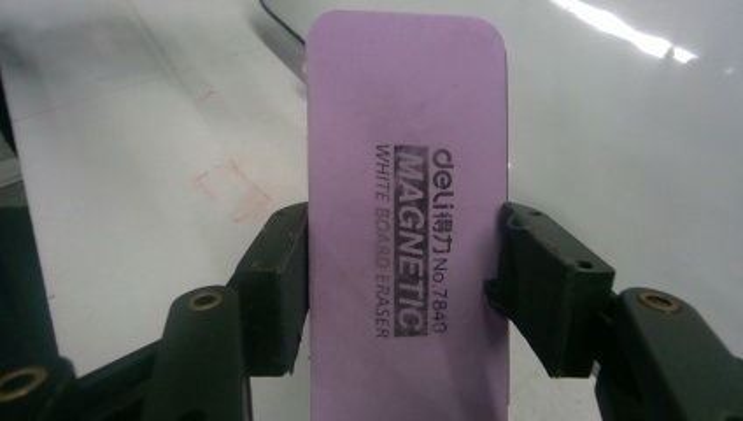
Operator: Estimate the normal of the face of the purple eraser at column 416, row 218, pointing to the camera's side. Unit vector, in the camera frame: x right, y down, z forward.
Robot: (0.09, 0.02, -1.00)
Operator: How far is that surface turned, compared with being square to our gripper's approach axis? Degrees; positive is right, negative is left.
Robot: 5
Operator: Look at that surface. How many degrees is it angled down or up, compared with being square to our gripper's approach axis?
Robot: Up by 17 degrees
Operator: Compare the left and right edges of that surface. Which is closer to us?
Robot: The left edge
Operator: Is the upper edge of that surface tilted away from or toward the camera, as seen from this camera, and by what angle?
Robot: Toward the camera by 2 degrees
